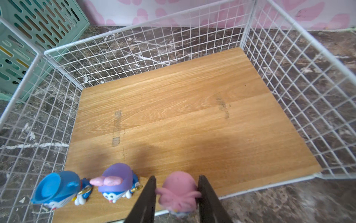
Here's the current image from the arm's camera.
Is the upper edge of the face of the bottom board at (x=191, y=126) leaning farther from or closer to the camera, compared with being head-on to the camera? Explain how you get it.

Normal (right, down, forward): (-0.13, -0.47, -0.87)
Result: farther from the camera

